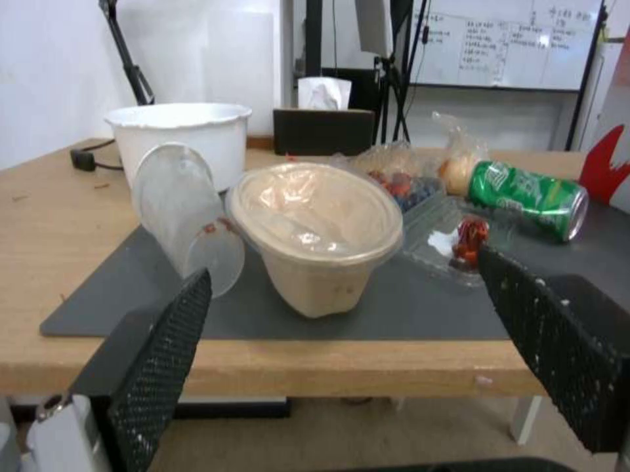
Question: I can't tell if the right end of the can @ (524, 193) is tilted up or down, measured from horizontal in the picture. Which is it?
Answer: down

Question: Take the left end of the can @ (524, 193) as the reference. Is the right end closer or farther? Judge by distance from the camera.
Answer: closer

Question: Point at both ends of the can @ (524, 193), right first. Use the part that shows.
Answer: (585, 215) and (471, 175)

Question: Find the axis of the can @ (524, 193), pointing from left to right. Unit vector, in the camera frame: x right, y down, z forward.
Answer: (0.44, 0.34, -0.83)

